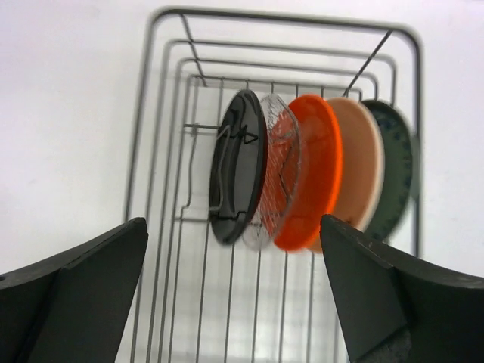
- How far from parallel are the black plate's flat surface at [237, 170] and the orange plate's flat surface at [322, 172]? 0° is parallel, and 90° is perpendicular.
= 1°.
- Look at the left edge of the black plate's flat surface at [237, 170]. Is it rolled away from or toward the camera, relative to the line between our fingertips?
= Away.
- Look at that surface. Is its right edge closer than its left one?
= Yes.
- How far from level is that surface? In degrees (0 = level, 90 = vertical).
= 66°.
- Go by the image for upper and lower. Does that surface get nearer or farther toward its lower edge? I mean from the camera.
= Nearer.
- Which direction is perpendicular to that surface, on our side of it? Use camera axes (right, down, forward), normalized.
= x=-0.91, y=-0.12, z=-0.40
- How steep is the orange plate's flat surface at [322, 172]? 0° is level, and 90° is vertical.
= 67°.
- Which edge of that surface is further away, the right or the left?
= Left.
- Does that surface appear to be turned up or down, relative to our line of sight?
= Up.
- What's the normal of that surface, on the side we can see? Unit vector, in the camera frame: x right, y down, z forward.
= x=-0.92, y=-0.12, z=-0.38
